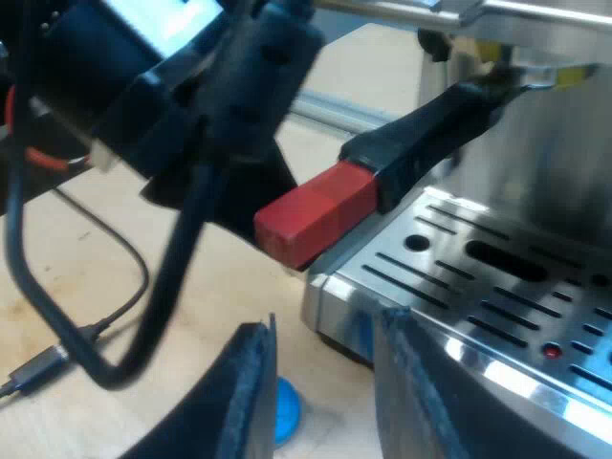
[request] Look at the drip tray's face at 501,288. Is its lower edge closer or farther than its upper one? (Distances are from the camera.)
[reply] Closer.
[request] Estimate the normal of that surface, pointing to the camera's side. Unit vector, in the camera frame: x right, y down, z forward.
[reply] x=-0.09, y=-0.78, z=-0.62
